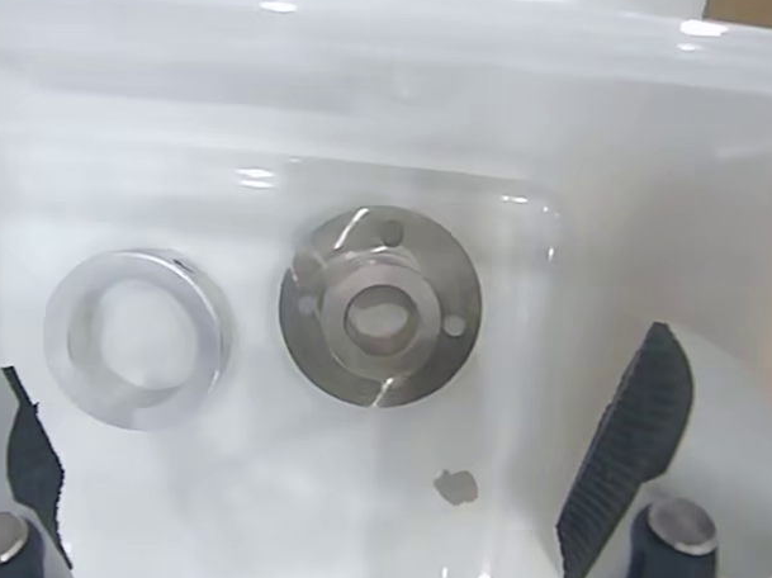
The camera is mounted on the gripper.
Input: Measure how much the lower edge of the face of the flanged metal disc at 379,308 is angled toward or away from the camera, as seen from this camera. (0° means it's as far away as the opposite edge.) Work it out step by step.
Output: Normal (right, down, forward): (0.04, 0.16, -0.99)
Result: 11 deg away
